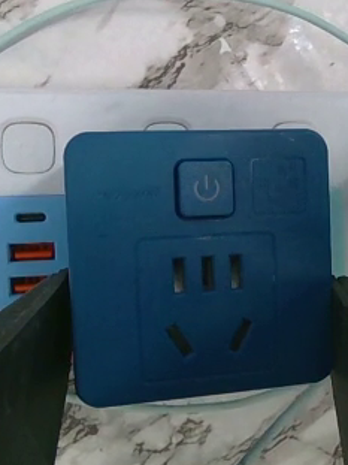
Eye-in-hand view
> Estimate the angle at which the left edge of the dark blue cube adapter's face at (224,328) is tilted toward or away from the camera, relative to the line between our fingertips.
Toward by 13 degrees
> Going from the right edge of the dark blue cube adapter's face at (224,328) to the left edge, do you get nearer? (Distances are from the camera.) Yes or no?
Yes
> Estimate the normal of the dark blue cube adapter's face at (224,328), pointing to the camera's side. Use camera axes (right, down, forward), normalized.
x=0.12, y=0.05, z=-0.99
